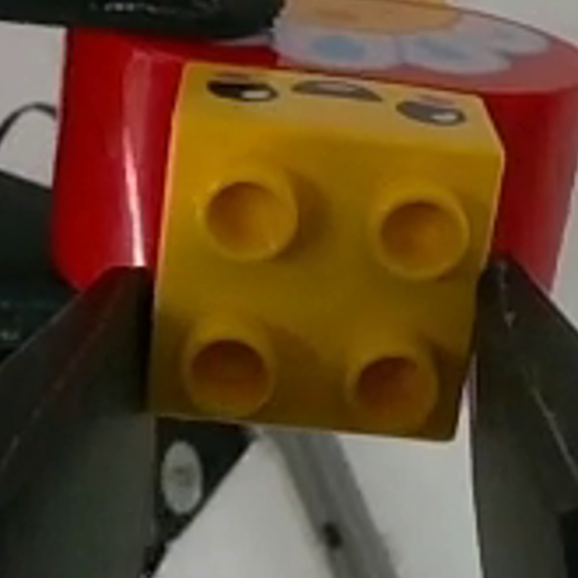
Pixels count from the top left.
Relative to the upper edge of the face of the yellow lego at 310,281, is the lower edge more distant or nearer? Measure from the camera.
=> More distant.
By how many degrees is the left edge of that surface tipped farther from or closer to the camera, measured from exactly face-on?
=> 1° closer.
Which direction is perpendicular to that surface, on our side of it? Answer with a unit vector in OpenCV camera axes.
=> [0.00, 0.34, -0.94]
